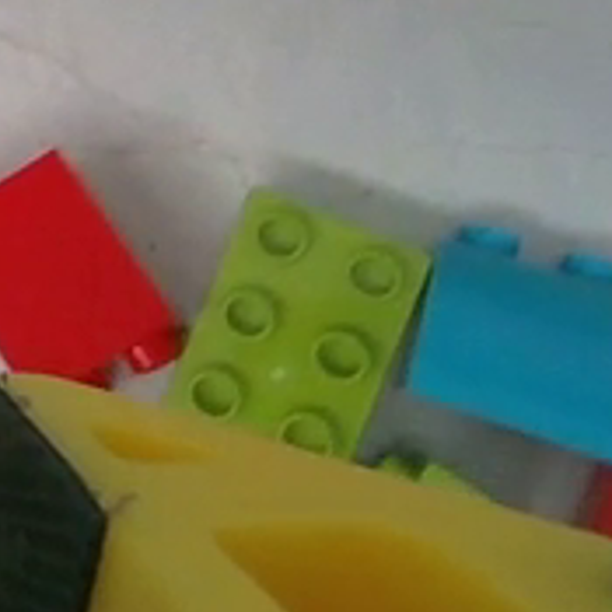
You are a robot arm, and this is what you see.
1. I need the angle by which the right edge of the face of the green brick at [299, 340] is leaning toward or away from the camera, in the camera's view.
1° toward
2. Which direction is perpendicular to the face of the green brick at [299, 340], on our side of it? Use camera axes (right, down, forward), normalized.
(-0.01, -0.01, -1.00)
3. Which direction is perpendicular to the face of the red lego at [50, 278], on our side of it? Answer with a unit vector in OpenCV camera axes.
(-0.01, -0.01, -1.00)
